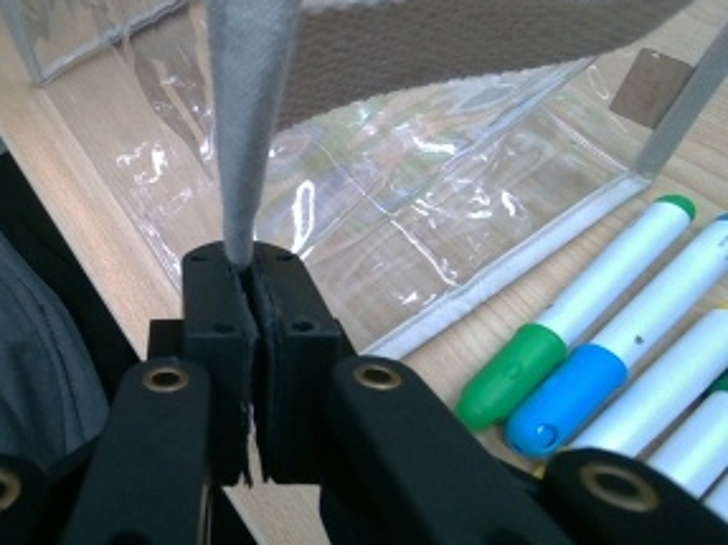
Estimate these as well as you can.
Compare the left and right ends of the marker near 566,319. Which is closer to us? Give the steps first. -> Ends: left 462,422; right 687,199
Axis, right to left (right, down, forward): (-0.67, 0.58, -0.46)
Result: Left
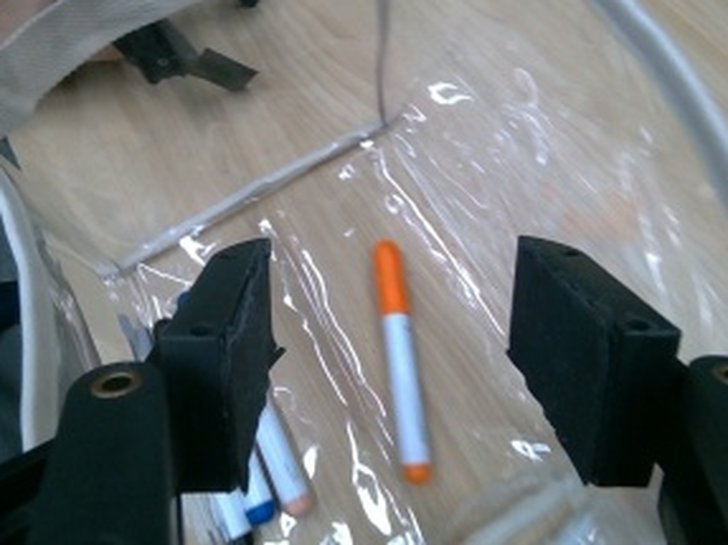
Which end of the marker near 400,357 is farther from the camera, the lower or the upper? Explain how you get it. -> Ends: upper 386,241; lower 416,483
Axis, lower to upper (right, down, forward): (-0.10, -0.94, 0.34)
Result: Upper
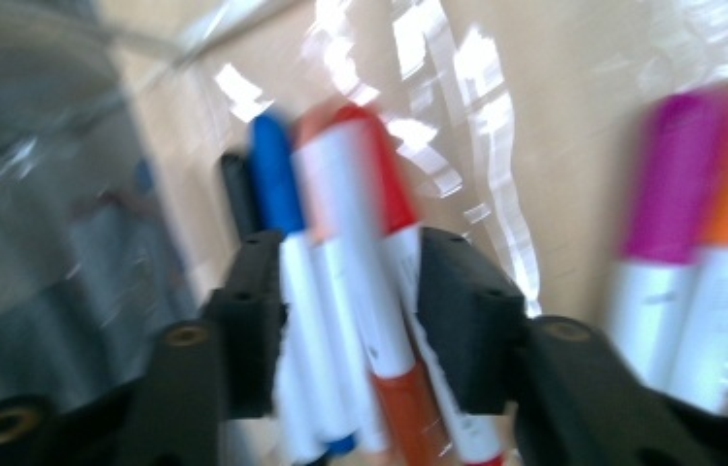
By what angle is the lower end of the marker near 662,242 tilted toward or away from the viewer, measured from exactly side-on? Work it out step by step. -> Ends: lower 635,382; upper 692,93
Axis, upper to lower (right, down, forward): (-0.08, 0.99, 0.14)
Result: Away by 6°
